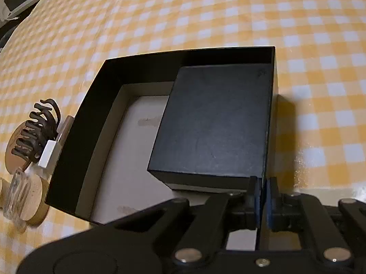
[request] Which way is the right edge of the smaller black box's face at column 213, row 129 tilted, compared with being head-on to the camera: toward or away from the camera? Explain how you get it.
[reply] Normal (right, down, forward): x=-0.37, y=-0.46, z=-0.81
Result: Toward the camera
